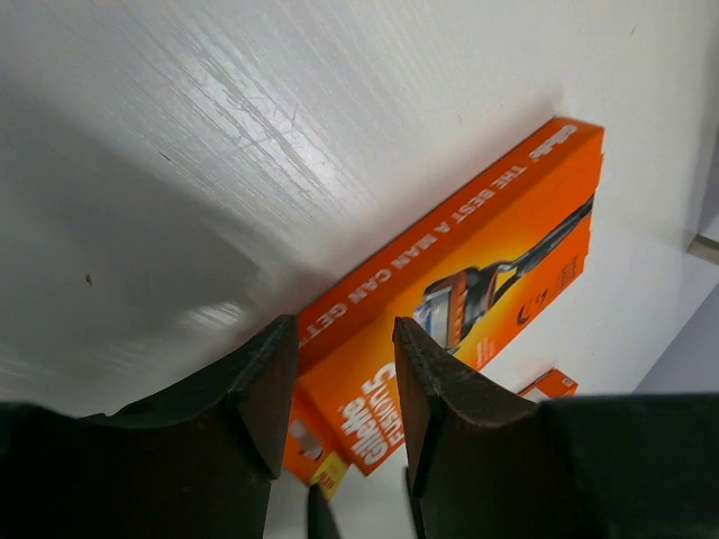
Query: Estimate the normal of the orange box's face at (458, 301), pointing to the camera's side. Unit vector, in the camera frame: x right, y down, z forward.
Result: [0.58, 0.41, -0.70]
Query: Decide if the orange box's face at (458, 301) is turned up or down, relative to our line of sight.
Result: down
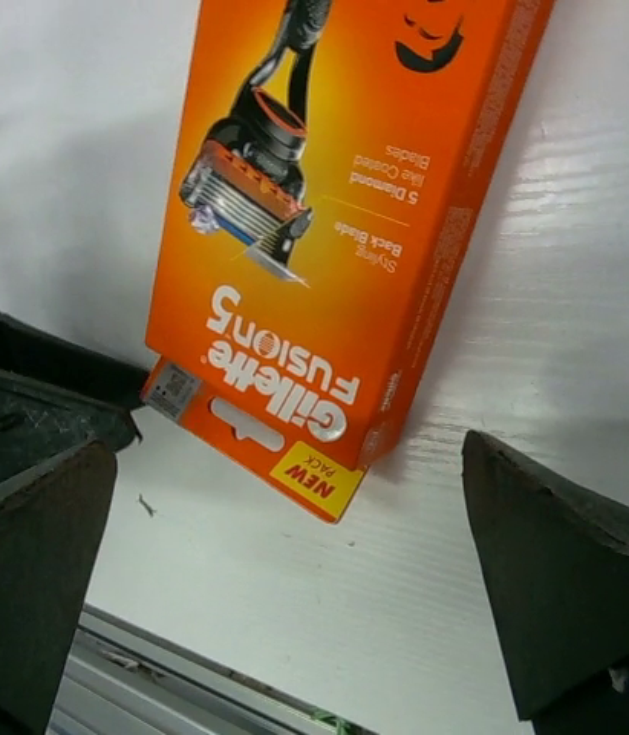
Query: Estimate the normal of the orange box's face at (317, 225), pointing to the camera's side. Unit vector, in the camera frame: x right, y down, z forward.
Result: [-0.58, 0.20, -0.79]
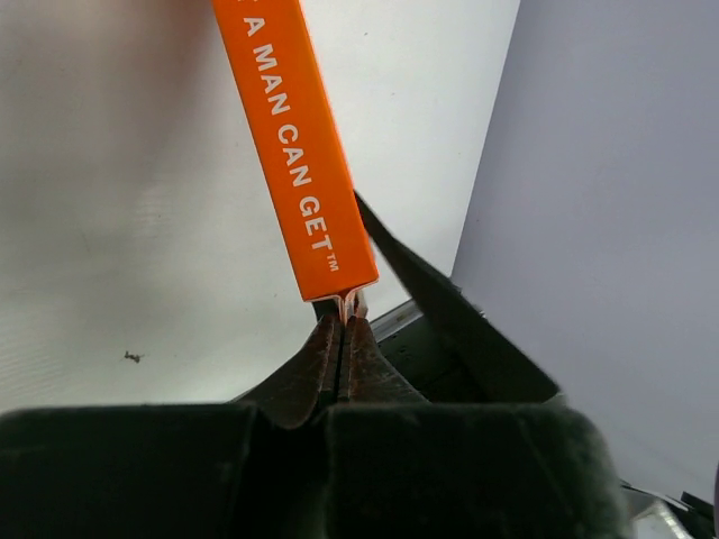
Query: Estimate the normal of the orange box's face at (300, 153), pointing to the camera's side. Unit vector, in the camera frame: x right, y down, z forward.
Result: [-0.05, 0.08, -1.00]
